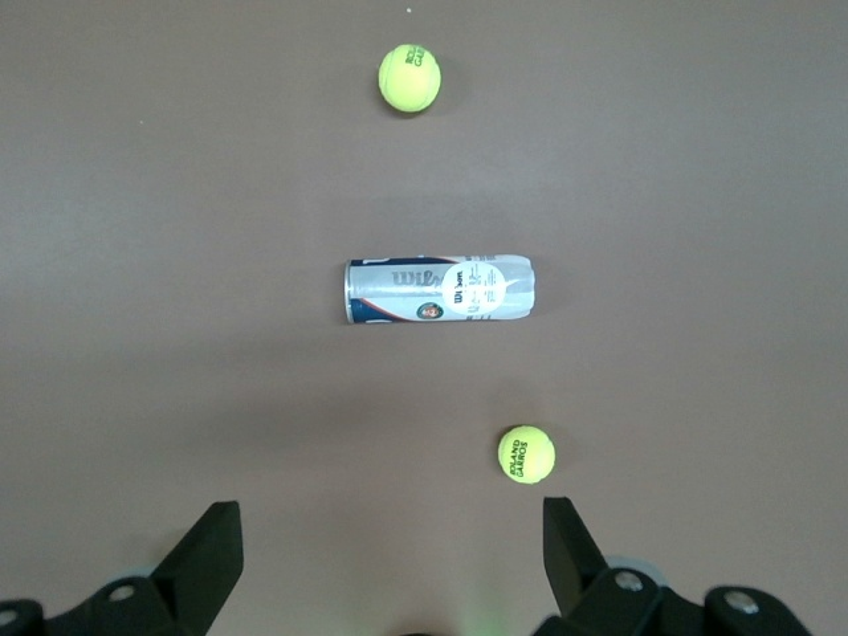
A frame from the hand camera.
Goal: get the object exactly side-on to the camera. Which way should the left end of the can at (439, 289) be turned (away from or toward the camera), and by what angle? turn it away from the camera by 3°
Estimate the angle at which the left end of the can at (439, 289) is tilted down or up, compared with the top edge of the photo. down by 3°
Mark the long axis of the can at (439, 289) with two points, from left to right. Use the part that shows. (344, 294) and (534, 284)
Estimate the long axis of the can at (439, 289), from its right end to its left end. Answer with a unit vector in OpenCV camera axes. [-1.00, 0.06, -0.02]
